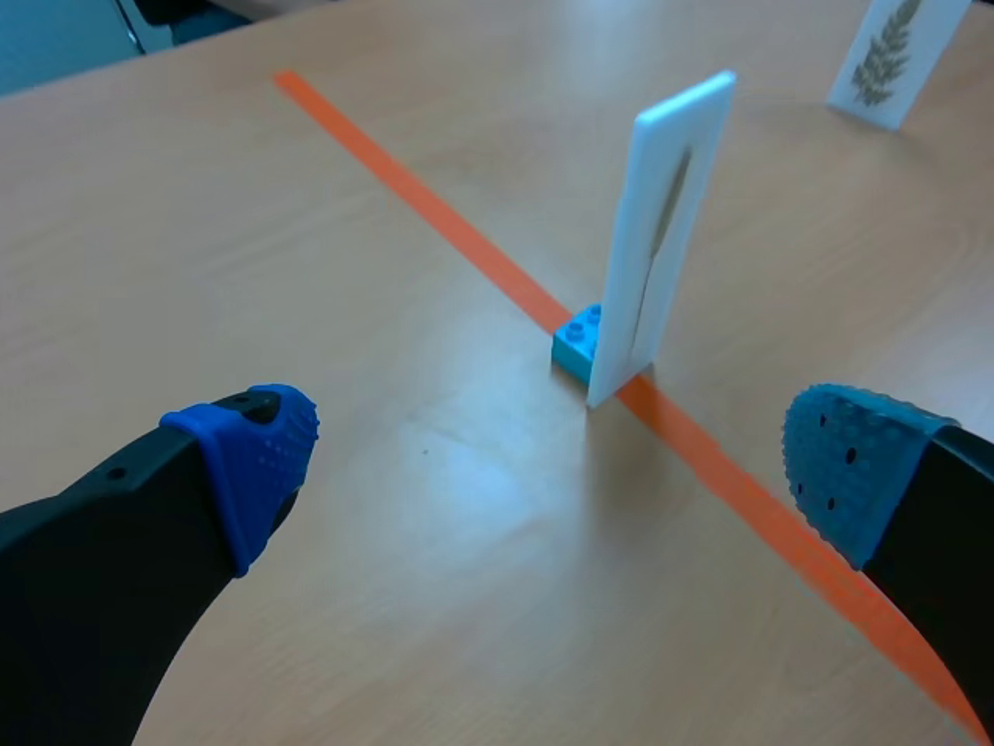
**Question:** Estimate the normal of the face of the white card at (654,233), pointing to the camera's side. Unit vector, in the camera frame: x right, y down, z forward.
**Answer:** [0.66, 0.59, -0.47]

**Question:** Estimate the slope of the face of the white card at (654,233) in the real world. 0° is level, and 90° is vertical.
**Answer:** 89°

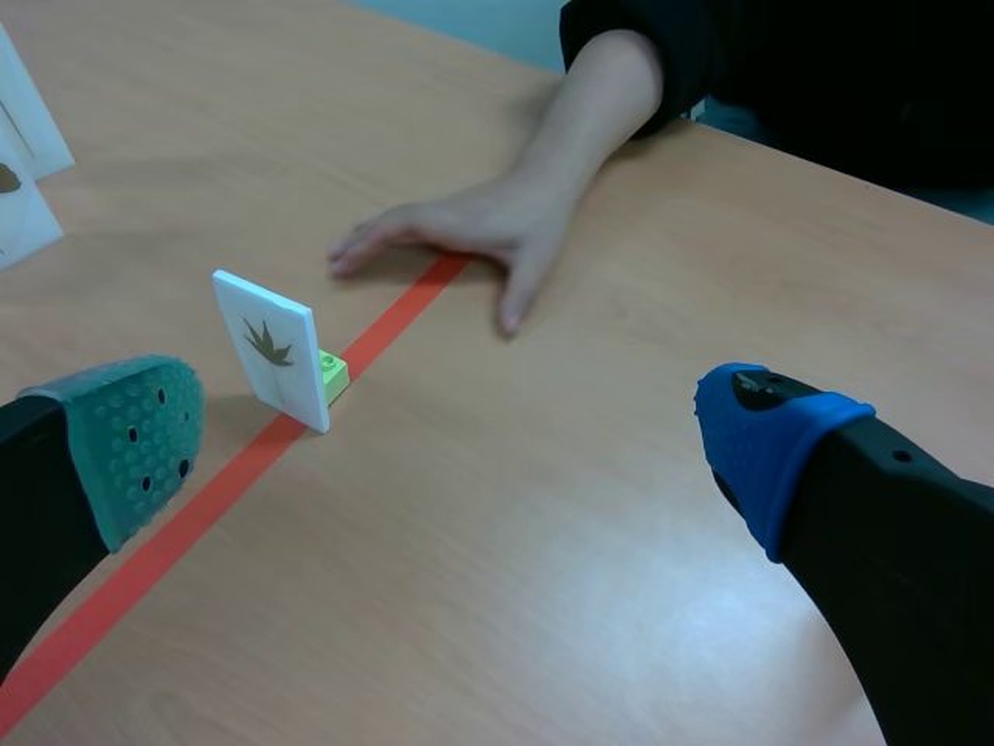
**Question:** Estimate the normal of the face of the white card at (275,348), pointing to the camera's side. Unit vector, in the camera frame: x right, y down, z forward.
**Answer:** [-0.45, 0.65, -0.61]

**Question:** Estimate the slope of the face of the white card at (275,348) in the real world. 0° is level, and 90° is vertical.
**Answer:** 86°

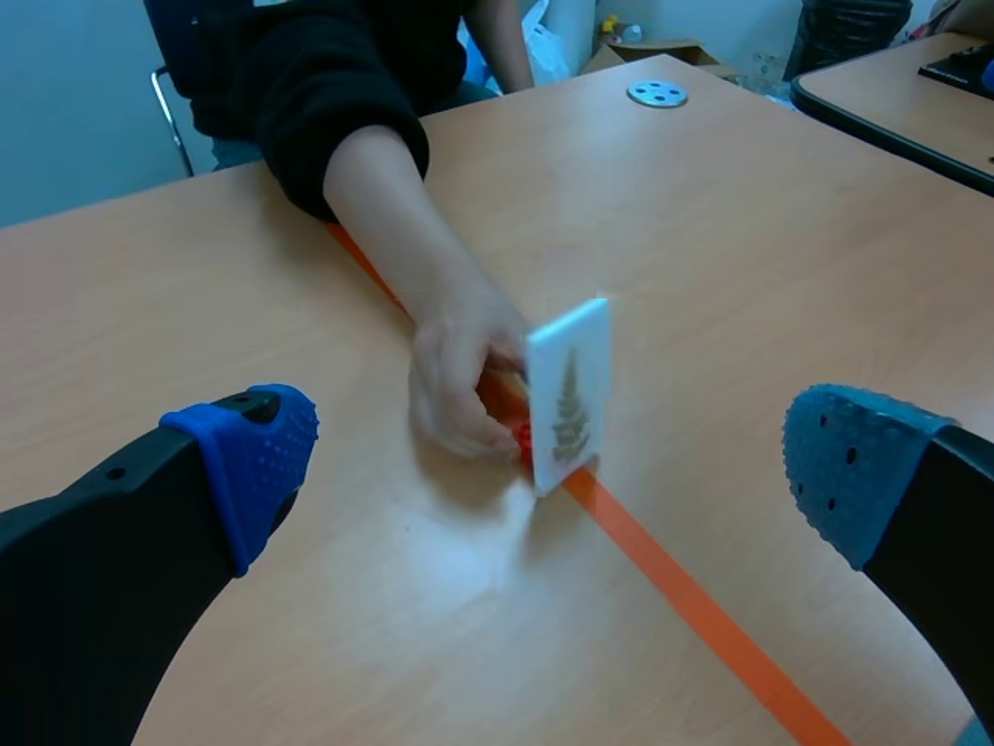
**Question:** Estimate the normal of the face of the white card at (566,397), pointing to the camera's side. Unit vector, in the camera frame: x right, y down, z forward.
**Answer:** [0.65, 0.46, -0.60]

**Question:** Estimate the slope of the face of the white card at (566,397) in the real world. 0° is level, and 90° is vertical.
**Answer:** 82°

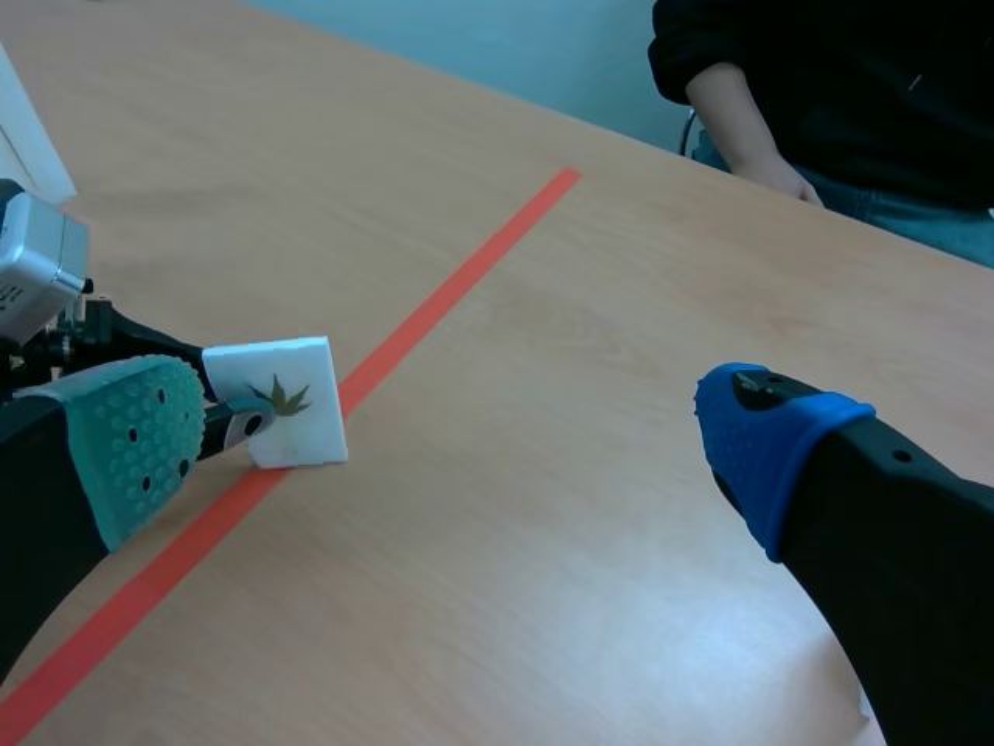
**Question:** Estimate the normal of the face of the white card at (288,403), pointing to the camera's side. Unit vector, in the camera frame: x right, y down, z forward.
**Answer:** [0.16, 0.65, -0.74]

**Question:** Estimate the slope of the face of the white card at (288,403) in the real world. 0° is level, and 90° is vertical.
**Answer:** 80°

